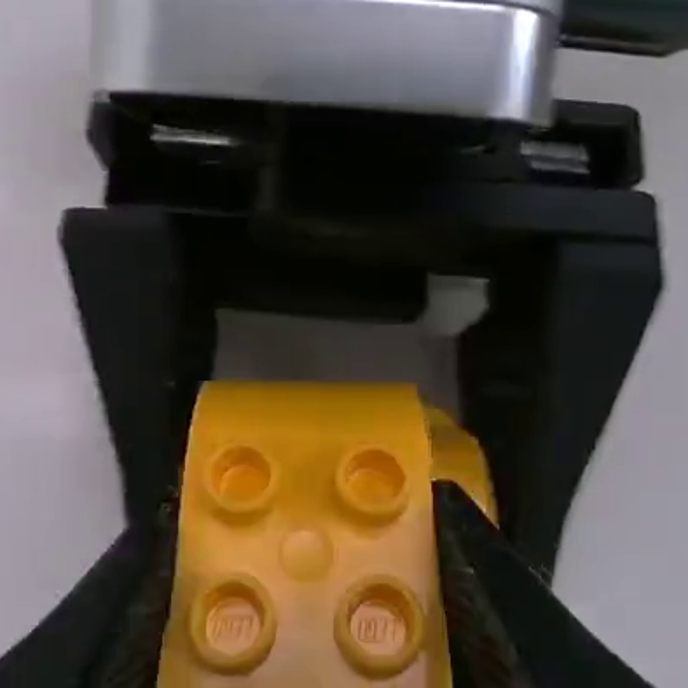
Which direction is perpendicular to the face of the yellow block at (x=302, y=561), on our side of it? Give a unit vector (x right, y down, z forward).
x=0.07, y=-0.53, z=-0.84
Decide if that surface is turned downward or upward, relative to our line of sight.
up
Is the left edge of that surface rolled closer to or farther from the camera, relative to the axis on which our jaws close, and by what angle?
2 degrees closer
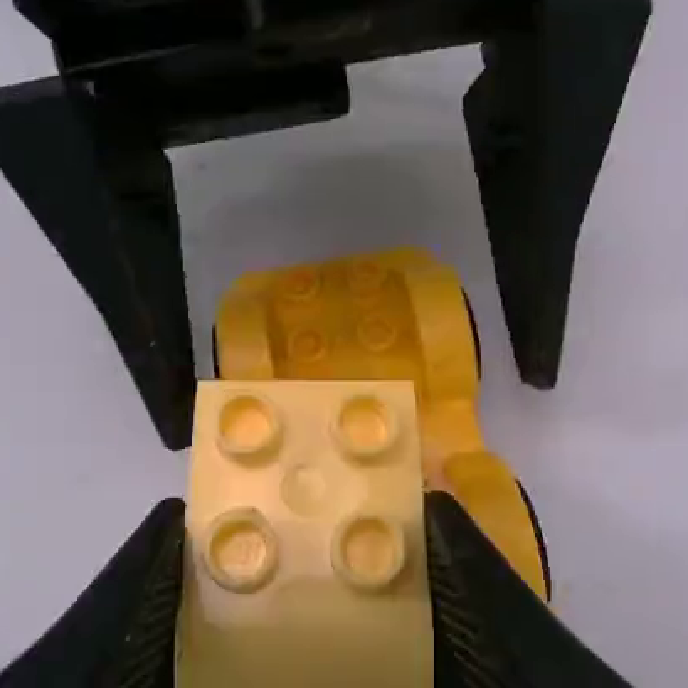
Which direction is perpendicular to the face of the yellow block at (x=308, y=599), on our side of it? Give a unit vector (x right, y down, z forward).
x=0.03, y=-0.31, z=-0.95
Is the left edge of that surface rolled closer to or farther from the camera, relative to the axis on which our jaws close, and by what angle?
0 degrees
